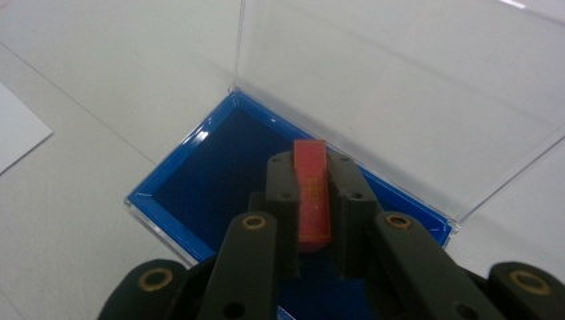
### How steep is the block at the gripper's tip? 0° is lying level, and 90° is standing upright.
1 degree

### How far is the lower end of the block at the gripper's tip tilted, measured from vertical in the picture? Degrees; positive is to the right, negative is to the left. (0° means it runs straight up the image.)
2

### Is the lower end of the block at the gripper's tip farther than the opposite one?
no

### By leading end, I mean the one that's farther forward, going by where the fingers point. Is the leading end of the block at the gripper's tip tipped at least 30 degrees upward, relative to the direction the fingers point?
yes

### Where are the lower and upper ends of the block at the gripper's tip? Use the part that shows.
[315, 251] and [311, 139]

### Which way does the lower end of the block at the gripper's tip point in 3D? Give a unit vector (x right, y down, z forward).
x=-0.01, y=0.91, z=-0.40

